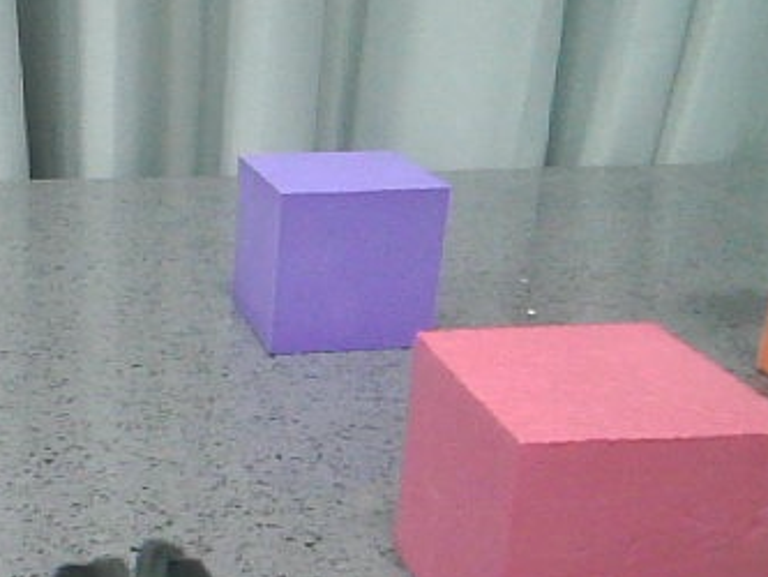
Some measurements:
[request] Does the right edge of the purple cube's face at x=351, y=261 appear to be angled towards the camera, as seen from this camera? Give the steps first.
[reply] Normal (right, down, forward): [0.33, 0.34, -0.88]
Result: No
